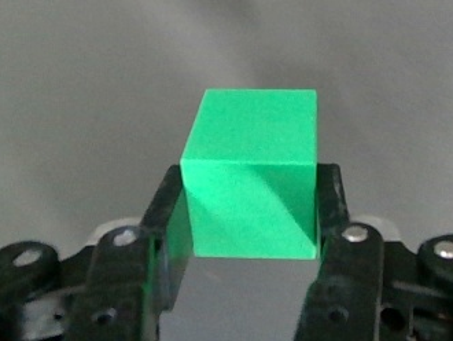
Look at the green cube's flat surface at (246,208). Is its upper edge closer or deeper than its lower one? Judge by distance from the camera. Closer
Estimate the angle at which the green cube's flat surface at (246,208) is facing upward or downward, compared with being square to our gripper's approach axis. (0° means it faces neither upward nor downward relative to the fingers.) Down by 15°
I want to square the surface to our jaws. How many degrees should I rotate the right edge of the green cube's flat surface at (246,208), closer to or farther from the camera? Turn it farther from the camera by 4°
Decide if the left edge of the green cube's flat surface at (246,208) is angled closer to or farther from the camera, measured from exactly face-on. Farther
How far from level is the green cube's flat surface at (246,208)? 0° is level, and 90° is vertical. 7°
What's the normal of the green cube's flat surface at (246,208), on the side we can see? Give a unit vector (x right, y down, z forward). [-0.16, 0.59, -0.79]
